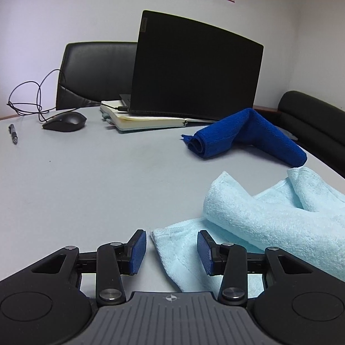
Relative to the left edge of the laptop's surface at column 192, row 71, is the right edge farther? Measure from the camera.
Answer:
yes
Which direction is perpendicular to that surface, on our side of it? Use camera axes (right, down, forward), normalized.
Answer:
[0.34, 0.47, -0.81]
